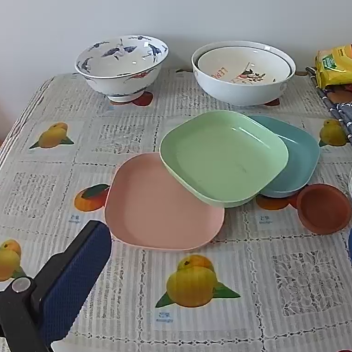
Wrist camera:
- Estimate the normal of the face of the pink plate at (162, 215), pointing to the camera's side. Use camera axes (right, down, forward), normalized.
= (-0.11, -0.59, -0.80)
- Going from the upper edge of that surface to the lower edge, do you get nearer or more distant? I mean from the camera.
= Nearer
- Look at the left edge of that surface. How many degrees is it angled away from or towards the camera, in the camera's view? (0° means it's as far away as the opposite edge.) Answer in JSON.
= {"direction": "away", "degrees": 10}
